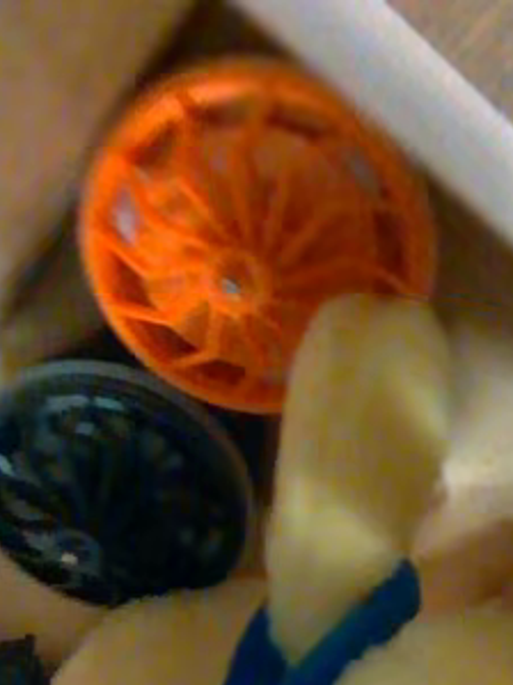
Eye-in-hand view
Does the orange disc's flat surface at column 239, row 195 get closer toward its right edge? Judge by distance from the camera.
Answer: yes
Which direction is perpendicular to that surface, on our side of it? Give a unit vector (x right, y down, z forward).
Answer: [-0.12, 0.26, -0.96]
